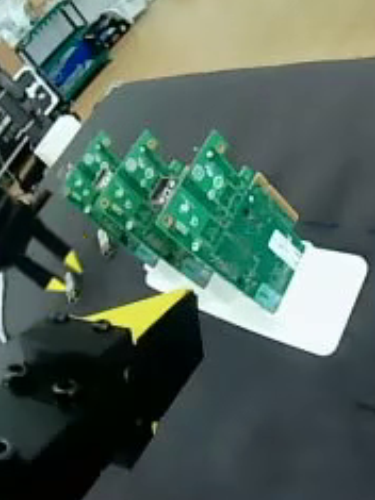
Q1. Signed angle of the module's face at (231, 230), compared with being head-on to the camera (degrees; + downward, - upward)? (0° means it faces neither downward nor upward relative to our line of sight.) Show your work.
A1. Normal (right, down, forward): x=0.59, y=0.22, z=-0.78
Result: 14

